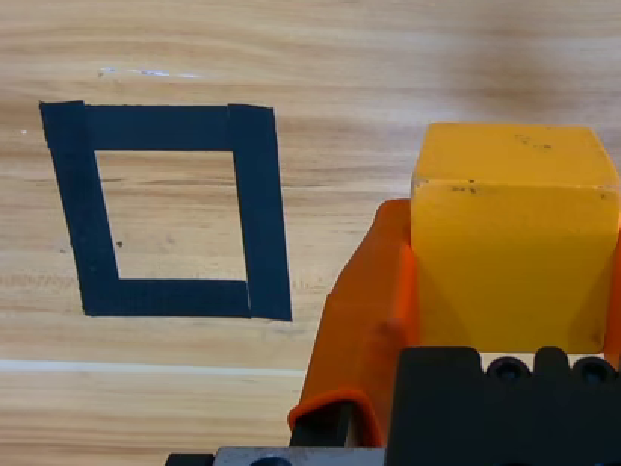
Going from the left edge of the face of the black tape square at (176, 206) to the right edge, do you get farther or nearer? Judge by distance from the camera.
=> Nearer
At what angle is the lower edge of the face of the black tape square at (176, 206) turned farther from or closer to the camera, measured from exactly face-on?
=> 23 degrees farther
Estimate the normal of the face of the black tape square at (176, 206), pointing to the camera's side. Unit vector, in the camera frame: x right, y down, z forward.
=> [-0.29, 0.38, -0.88]
